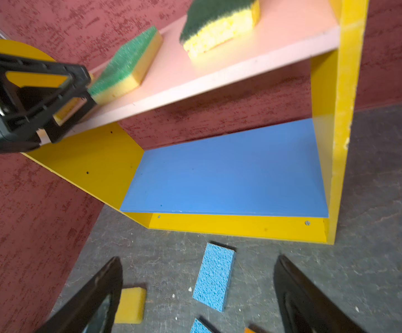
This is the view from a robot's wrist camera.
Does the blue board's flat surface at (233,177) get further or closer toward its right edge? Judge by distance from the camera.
Closer.

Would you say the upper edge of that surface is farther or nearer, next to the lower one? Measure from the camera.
Farther.

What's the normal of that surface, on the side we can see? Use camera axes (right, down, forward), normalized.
x=-0.44, y=-0.56, z=-0.70

